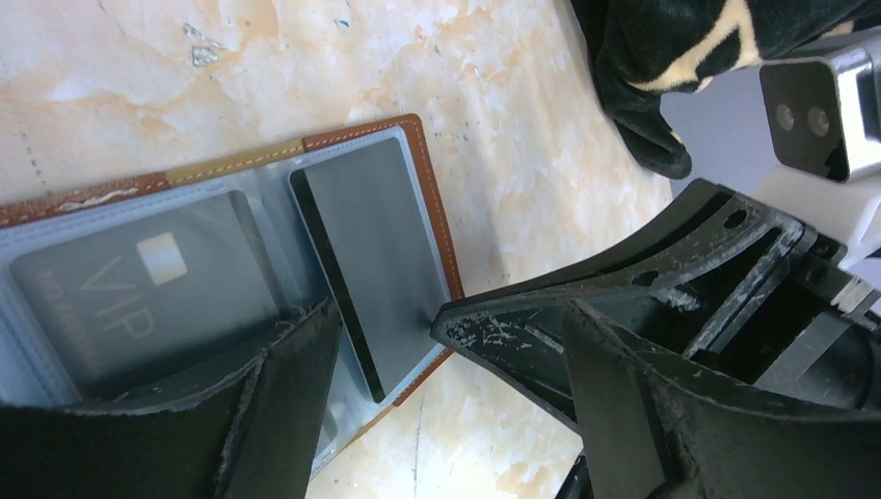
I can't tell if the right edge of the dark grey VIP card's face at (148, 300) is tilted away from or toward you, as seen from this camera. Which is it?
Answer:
Away
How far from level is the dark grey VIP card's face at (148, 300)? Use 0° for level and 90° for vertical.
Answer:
3 degrees
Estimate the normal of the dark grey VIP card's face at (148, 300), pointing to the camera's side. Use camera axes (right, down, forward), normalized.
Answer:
(0.76, -0.10, -0.64)
